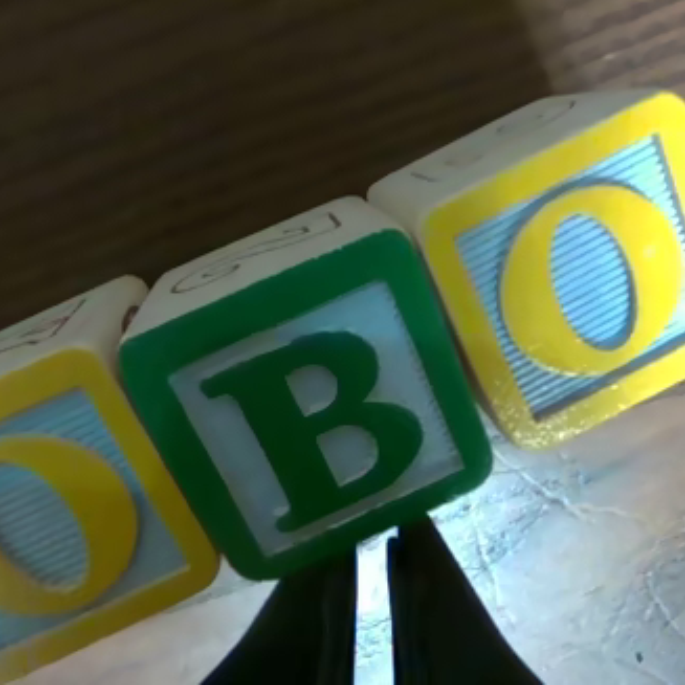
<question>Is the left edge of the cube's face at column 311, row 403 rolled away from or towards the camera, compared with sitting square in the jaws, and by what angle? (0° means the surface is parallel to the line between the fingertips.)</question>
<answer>Towards by 8 deg.</answer>
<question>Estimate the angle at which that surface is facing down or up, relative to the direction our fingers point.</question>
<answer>Up by 14 deg.</answer>
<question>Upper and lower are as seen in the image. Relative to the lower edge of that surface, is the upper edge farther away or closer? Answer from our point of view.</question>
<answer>Closer.</answer>
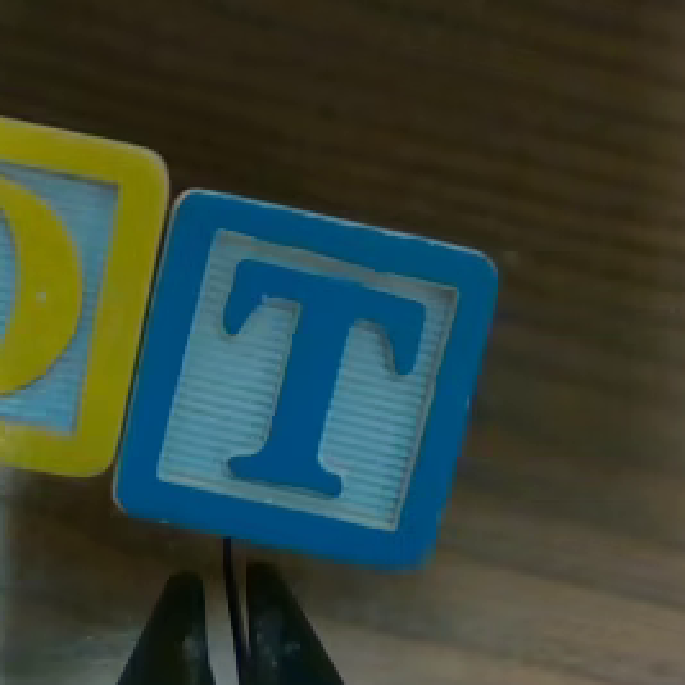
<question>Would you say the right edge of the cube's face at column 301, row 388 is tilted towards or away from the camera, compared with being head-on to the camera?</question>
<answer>Away.</answer>
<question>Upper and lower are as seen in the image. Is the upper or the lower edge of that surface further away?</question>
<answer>Lower.</answer>
